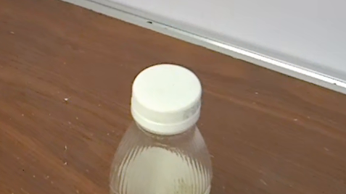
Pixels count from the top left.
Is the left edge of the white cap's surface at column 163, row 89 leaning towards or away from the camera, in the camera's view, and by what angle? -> 1° towards.
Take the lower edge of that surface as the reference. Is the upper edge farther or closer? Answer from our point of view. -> Farther.
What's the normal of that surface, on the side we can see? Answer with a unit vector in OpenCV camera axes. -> [0.03, -0.72, -0.70]
